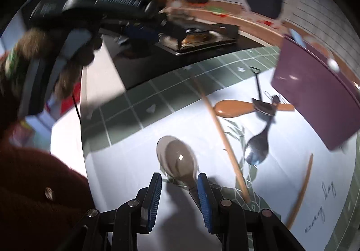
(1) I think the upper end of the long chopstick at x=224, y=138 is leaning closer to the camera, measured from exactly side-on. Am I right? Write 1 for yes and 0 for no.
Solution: 0
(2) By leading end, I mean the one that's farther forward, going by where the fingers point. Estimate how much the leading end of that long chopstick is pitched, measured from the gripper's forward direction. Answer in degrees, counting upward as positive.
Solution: 45
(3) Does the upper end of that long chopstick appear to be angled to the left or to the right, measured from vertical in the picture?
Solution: left
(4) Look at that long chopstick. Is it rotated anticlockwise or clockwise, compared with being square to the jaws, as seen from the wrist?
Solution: anticlockwise
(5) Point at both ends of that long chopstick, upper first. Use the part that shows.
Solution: x=192, y=75 and x=248, y=203
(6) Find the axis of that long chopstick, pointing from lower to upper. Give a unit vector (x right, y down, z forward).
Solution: [-0.23, -0.78, 0.58]
